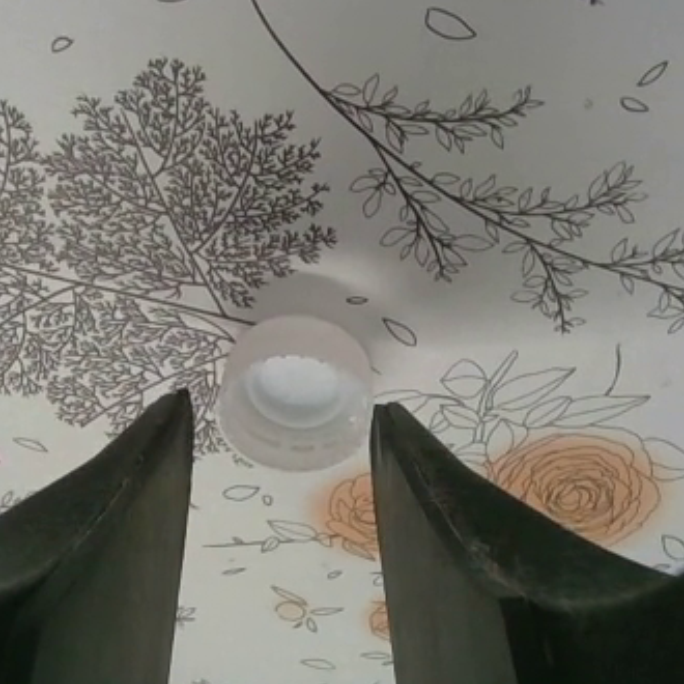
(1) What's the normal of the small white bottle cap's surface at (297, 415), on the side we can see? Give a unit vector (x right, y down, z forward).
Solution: x=0.12, y=0.33, z=-0.94
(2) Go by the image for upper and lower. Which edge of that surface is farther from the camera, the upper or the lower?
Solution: Lower
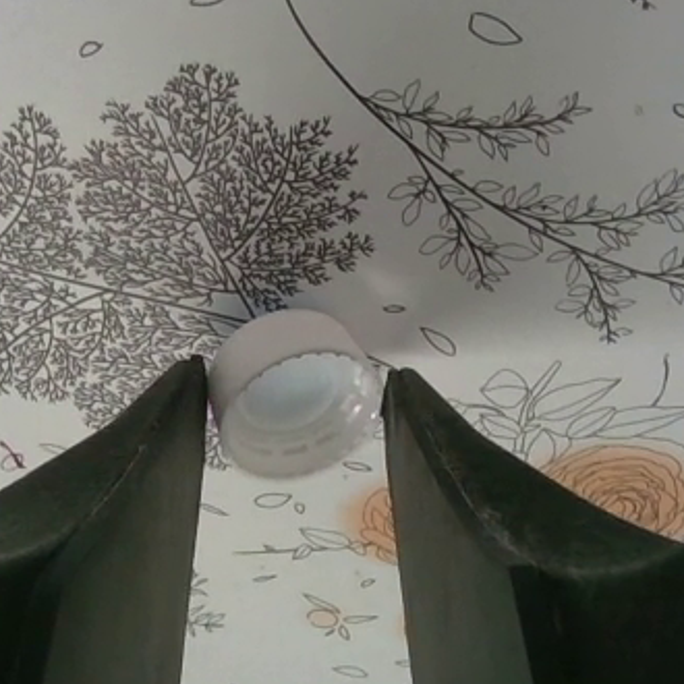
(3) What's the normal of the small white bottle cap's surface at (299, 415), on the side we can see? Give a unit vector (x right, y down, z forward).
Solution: x=0.26, y=0.48, z=-0.84
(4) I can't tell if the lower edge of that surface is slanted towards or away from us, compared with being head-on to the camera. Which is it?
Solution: Away
